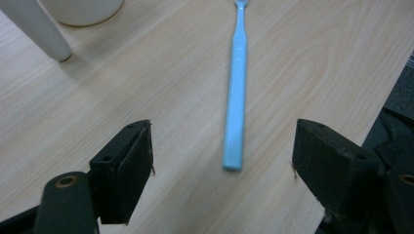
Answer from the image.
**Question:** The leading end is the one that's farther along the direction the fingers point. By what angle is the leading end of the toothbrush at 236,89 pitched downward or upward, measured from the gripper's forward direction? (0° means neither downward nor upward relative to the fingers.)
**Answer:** upward by 48 degrees

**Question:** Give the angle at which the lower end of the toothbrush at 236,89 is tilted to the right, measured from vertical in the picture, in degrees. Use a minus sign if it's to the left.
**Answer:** -3

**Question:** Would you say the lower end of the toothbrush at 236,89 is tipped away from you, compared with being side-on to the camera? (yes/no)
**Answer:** no

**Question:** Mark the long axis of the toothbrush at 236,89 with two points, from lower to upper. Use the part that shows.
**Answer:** 231,170 and 242,0

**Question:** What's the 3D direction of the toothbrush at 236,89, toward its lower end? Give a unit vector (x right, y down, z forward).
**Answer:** [-0.11, 0.90, -0.42]

